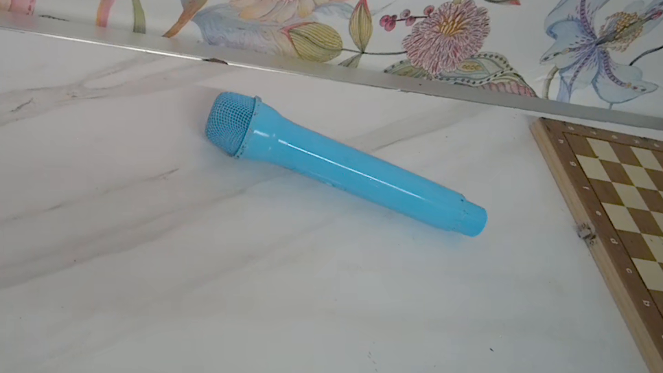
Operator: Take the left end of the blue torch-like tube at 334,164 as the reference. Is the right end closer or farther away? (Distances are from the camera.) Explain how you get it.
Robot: Ends: right 485,226; left 210,113
Axis, left to right (right, down, forward): (0.86, 0.34, 0.38)
Result: farther away
